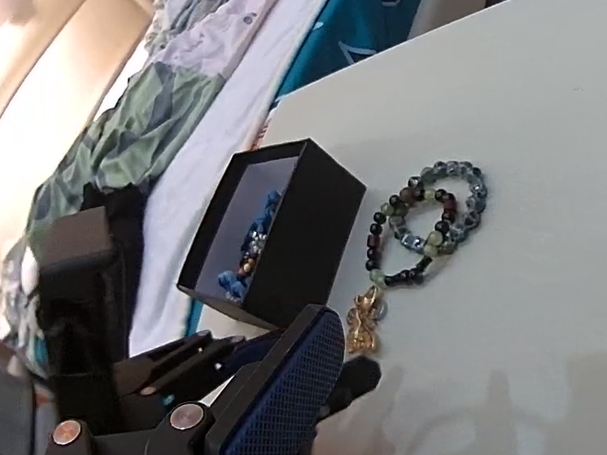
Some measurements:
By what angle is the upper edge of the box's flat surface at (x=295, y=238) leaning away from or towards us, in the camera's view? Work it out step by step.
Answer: Normal (right, down, forward): (0.60, -0.01, -0.80)
Result: towards by 1°
